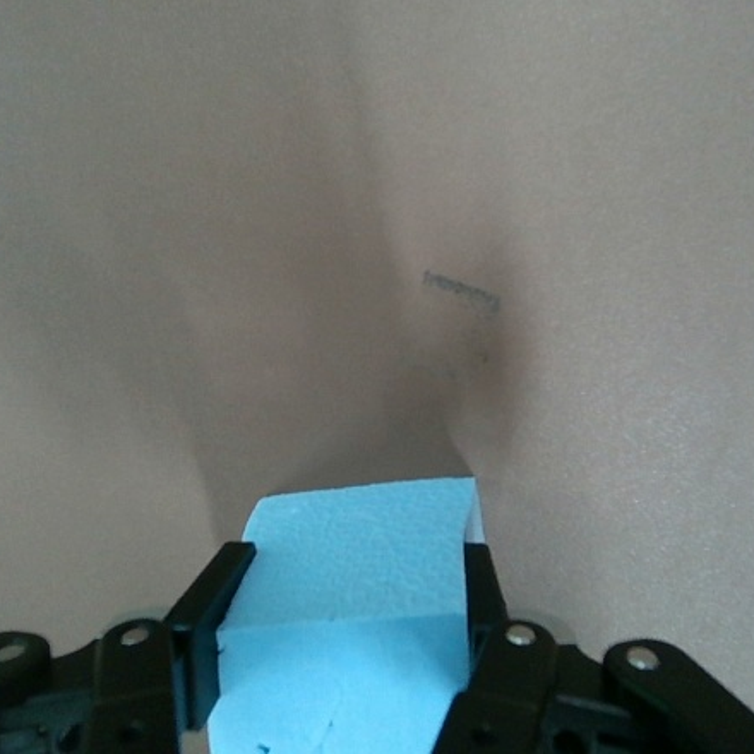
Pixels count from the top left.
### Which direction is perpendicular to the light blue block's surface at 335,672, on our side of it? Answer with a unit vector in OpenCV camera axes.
(-0.11, 0.14, -0.98)

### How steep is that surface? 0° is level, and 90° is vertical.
8°

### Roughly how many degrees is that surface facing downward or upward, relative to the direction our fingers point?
0°

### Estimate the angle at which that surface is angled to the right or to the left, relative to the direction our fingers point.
5° to the left

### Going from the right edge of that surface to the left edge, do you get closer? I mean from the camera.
no

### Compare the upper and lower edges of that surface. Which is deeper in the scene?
the lower edge

